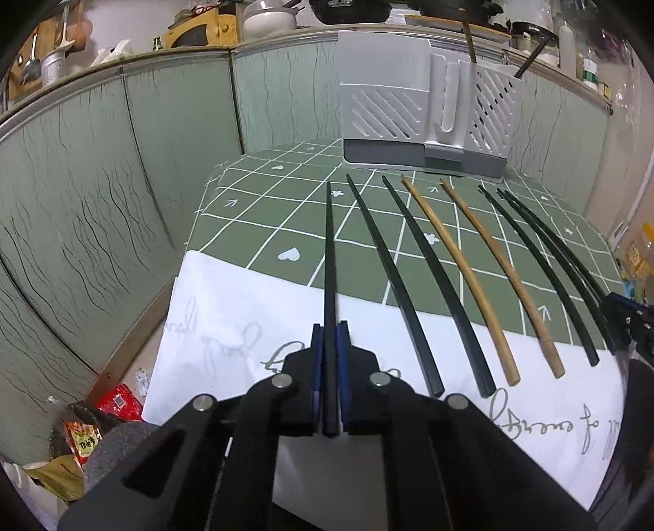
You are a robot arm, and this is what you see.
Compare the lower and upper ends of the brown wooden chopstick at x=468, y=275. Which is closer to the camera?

the lower end

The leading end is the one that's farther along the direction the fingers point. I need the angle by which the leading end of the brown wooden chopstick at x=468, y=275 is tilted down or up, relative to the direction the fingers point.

29° up

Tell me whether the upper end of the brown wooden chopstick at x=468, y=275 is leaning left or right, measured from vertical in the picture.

left

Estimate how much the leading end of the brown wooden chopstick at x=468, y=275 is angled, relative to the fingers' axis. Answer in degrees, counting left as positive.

3

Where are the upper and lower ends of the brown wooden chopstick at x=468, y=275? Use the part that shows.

x=403, y=176 and x=517, y=383

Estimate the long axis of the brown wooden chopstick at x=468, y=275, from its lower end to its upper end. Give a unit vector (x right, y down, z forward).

[-0.05, -0.69, 0.73]

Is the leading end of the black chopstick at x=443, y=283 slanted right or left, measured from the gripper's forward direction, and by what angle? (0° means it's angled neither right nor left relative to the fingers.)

4° left

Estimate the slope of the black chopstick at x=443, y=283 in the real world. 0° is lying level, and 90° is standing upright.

0°

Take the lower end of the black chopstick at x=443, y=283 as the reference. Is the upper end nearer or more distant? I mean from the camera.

more distant

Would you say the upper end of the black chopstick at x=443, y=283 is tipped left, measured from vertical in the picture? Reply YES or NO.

YES

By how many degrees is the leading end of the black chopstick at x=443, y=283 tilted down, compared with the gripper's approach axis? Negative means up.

-29

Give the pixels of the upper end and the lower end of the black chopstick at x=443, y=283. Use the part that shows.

x=382, y=176 and x=489, y=396

